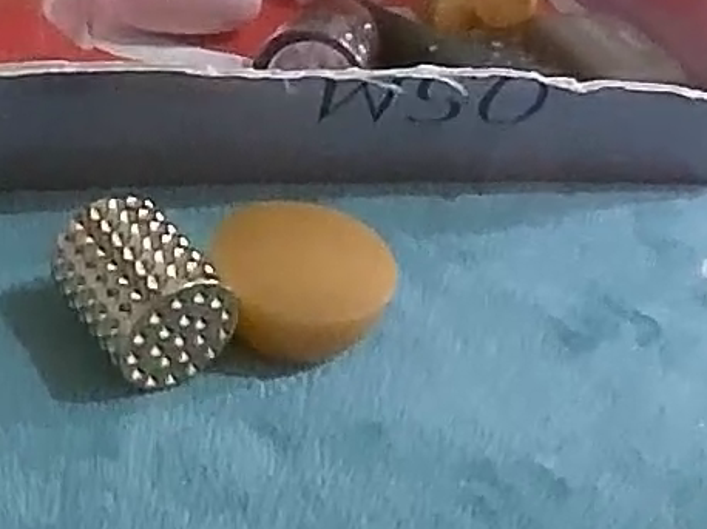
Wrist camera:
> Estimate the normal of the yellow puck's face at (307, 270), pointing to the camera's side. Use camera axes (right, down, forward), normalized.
[0.24, -0.73, -0.64]
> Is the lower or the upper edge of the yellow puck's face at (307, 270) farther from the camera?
The upper edge.
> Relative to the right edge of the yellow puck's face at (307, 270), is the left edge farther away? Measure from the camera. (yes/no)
No.
